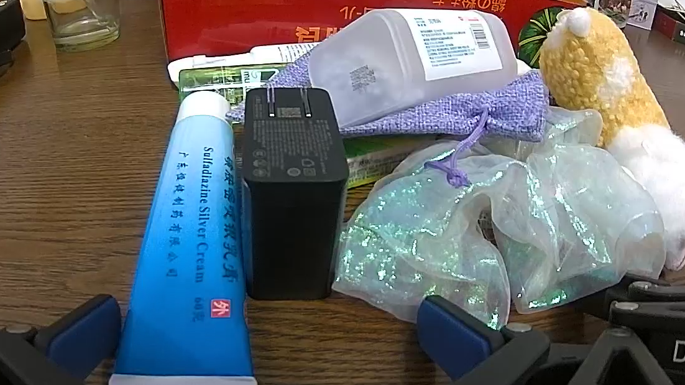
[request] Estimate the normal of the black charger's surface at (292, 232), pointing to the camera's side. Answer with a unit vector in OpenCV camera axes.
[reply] [0.12, 0.63, -0.77]
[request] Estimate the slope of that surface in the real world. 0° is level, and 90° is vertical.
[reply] 90 degrees.
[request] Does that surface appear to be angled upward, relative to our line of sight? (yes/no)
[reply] No.
